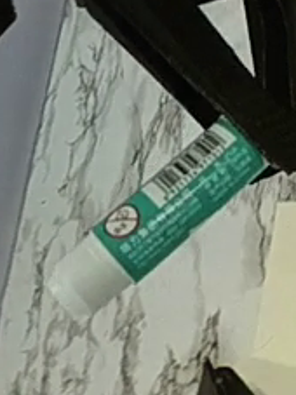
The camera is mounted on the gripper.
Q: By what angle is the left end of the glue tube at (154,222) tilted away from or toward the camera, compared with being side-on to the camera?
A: toward by 5 degrees
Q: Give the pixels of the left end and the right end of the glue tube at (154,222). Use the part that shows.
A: (58,301) and (248,140)
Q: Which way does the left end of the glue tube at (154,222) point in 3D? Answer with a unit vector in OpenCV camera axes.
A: (-0.76, 0.64, -0.10)
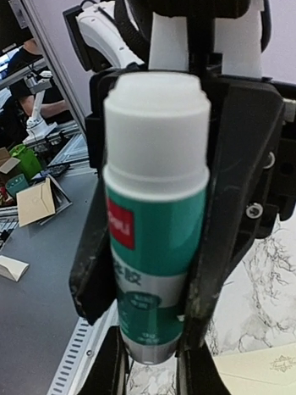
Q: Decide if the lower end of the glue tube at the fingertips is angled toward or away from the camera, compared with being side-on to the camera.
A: away
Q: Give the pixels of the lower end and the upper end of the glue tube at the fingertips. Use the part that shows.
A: (151,364) and (157,72)
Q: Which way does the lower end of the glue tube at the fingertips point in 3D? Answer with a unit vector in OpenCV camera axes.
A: (0.00, 0.86, 0.51)
